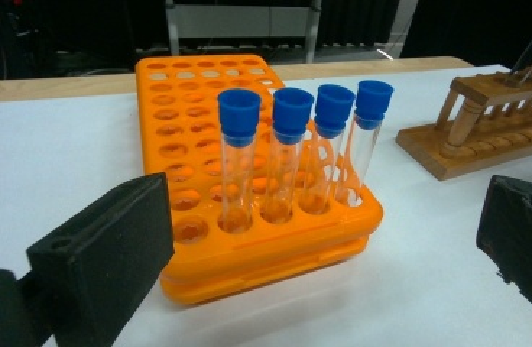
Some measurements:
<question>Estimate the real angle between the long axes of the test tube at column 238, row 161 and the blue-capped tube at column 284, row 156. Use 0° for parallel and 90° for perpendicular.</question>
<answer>3 deg</answer>
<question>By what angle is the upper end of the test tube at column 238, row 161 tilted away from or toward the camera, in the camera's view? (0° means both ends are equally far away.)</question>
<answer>toward the camera by 44 deg</answer>
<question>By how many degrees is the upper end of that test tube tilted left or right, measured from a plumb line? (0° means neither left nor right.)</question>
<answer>right by 2 deg</answer>
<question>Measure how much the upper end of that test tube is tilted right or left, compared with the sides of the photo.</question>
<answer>right by 3 deg</answer>
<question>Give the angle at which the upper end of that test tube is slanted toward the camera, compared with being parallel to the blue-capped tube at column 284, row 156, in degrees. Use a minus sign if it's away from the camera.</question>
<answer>-2</answer>
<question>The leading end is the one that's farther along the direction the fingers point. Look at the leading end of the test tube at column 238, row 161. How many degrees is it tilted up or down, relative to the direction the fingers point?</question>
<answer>down by 66 deg</answer>
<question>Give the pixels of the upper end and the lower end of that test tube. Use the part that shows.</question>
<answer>column 241, row 89 and column 234, row 232</answer>
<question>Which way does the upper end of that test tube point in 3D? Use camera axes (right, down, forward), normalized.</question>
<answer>(0.10, -0.73, -0.68)</answer>
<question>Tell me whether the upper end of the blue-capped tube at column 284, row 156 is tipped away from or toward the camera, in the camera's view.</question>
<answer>toward the camera</answer>
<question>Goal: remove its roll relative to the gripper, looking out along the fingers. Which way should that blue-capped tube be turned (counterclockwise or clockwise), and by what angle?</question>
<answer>turn it counterclockwise by 9 deg</answer>
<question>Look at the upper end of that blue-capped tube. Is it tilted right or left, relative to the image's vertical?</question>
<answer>right</answer>
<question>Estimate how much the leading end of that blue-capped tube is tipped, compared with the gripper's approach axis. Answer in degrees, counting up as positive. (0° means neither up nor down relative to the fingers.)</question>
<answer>-63</answer>
